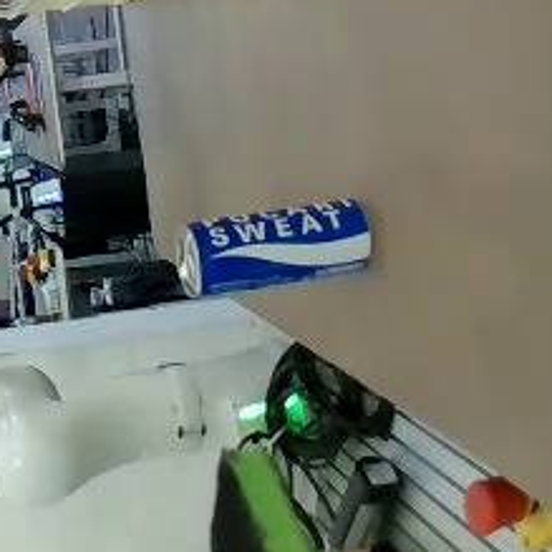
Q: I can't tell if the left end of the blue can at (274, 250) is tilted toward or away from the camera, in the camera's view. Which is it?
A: toward
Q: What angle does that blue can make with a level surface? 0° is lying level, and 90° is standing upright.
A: 84°
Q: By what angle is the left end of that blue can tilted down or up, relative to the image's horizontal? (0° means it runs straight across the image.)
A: 10° down
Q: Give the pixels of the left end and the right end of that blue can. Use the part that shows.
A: (178, 267) and (369, 232)
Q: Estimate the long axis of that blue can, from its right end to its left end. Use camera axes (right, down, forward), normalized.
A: [-0.96, 0.17, -0.24]
